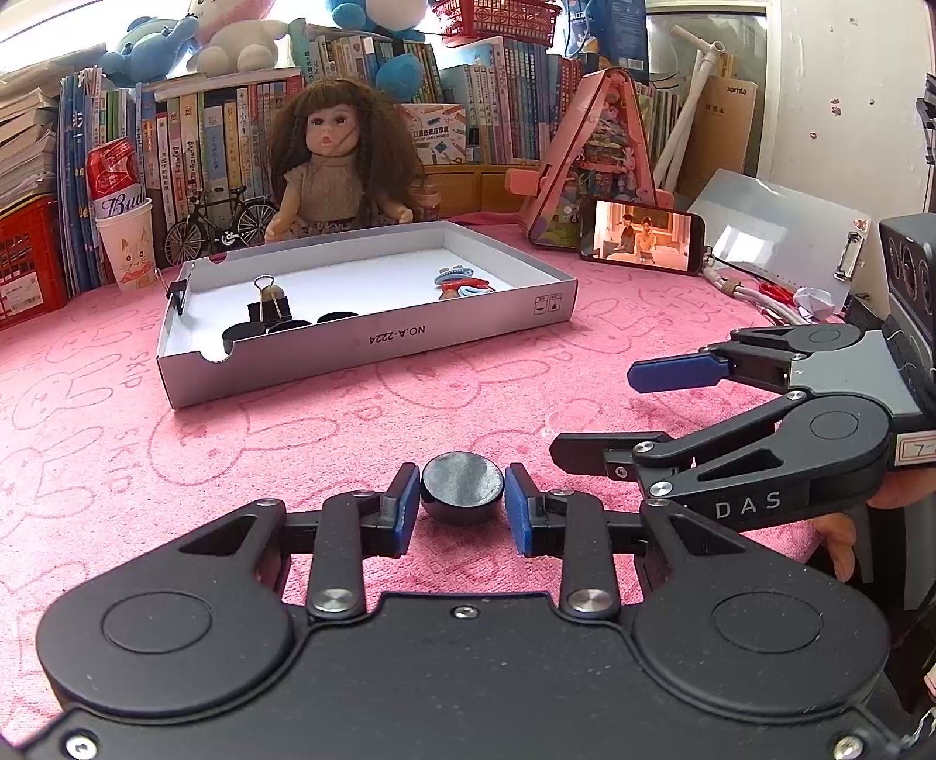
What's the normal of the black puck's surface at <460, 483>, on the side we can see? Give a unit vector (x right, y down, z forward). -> (0.08, -0.69, -0.72)
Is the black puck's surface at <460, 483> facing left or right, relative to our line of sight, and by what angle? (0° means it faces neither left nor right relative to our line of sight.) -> right by 4 deg
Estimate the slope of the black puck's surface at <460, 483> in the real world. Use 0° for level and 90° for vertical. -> 14 deg
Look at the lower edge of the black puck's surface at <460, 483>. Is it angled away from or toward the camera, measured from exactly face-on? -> toward the camera
